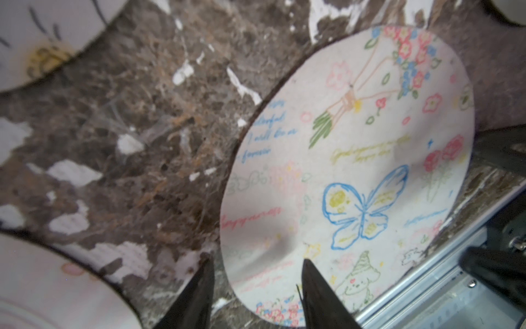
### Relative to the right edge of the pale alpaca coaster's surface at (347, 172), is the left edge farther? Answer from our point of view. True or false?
false

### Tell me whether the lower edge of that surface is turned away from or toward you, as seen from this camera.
away from me

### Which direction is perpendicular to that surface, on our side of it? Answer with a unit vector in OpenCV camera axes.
x=0.29, y=0.35, z=-0.89

